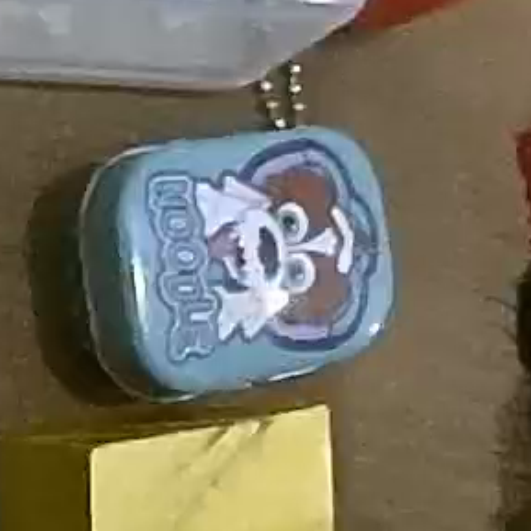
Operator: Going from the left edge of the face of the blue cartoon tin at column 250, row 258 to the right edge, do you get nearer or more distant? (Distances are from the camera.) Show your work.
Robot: Normal (right, down, forward): x=0.53, y=-0.14, z=-0.84
Result: More distant.
